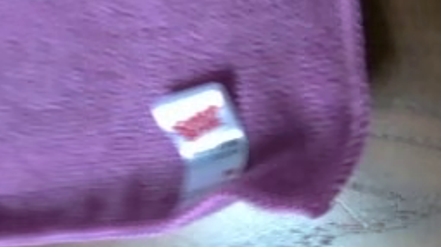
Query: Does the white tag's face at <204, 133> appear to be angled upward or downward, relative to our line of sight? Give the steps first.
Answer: Normal (right, down, forward): [-0.39, 0.31, -0.87]
Result: downward
